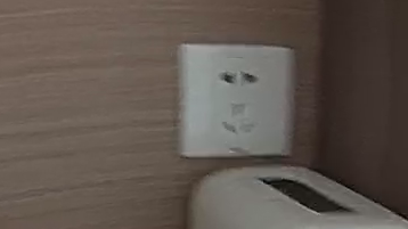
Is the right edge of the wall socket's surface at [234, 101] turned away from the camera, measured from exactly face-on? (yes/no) Yes.
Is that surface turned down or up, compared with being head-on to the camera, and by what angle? 7 degrees down.
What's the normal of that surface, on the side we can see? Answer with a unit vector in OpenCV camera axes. x=0.34, y=0.13, z=-0.93
